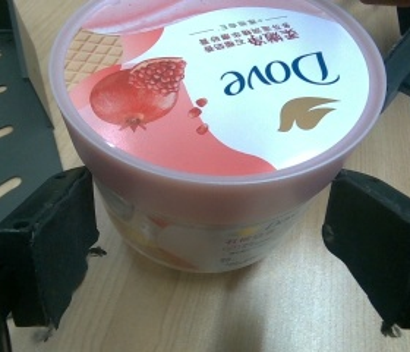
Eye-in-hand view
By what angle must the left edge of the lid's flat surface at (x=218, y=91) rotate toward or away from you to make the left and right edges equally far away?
Turn it 8° away from me.

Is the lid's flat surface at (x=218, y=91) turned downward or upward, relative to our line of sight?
Up.

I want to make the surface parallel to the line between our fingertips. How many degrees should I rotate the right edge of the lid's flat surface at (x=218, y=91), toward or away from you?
0°.

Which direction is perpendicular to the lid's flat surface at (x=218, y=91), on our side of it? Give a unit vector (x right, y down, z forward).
x=0.07, y=-0.48, z=-0.88

